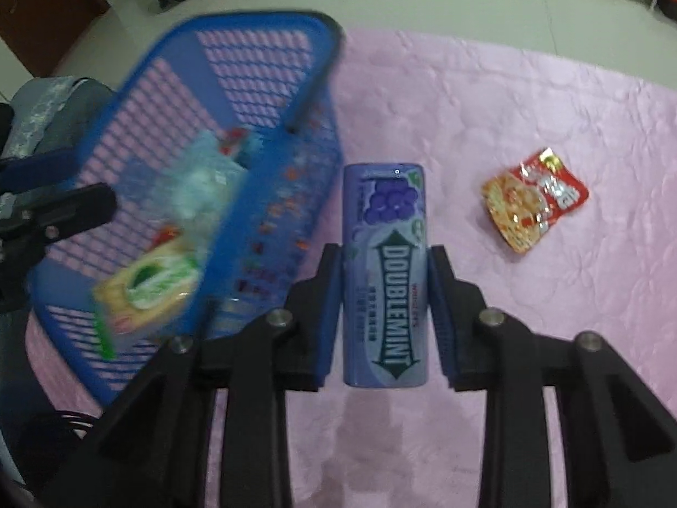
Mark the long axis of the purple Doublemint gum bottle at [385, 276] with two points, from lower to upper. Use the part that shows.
[386, 388] and [384, 162]
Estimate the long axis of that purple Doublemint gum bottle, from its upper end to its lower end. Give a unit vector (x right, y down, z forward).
x=-0.01, y=1.00, z=-0.02
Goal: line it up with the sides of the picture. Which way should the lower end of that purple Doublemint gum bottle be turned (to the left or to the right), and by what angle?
turn it to the left by 1 deg
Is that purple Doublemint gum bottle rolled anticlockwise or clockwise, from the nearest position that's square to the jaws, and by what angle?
anticlockwise by 1 deg
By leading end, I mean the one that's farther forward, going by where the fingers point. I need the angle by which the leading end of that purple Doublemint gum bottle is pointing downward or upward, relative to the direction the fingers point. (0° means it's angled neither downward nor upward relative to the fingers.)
upward by 59 deg
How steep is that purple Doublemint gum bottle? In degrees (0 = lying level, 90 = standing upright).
14 deg
